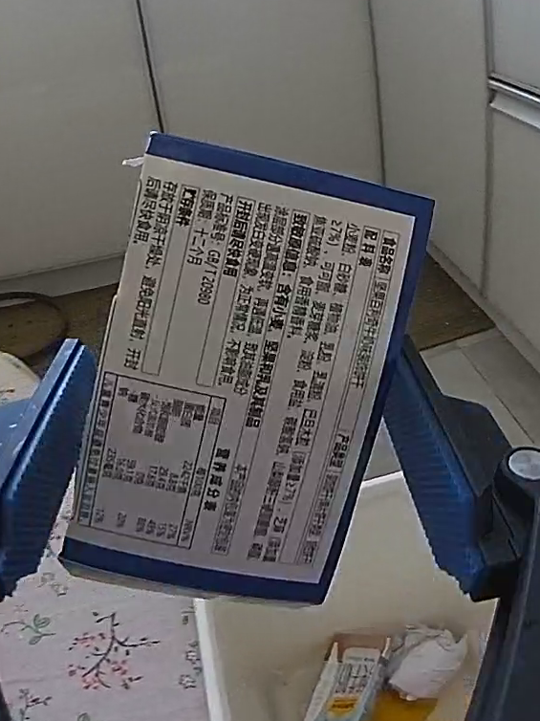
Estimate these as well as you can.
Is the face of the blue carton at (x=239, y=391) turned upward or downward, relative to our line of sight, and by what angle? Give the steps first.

Normal (right, down, forward): x=0.06, y=0.08, z=-1.00
Result: Downward by 7°.

